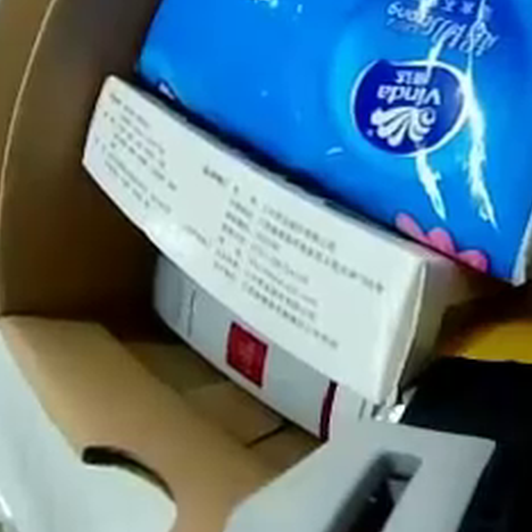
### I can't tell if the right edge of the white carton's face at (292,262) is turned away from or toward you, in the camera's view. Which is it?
toward me

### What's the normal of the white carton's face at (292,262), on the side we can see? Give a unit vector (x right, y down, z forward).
x=-0.66, y=0.01, z=-0.76

